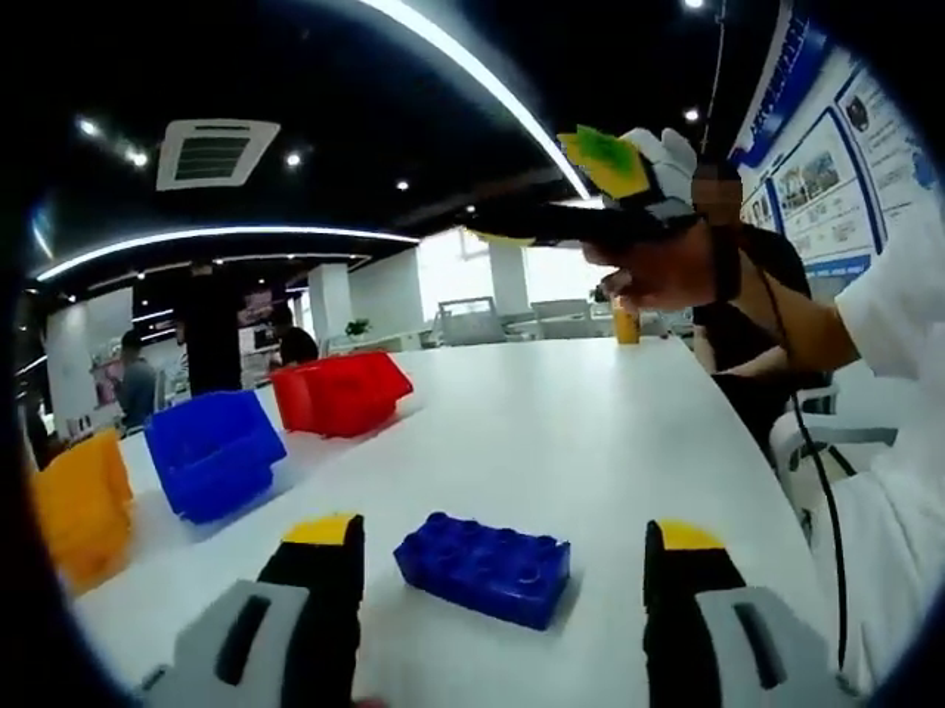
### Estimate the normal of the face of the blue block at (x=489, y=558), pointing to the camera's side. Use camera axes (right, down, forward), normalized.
x=-0.16, y=-0.95, z=-0.26

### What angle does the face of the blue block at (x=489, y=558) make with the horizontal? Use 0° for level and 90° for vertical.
8°.

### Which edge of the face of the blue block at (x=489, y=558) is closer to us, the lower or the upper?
The lower edge.

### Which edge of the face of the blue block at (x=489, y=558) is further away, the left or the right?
The left edge.

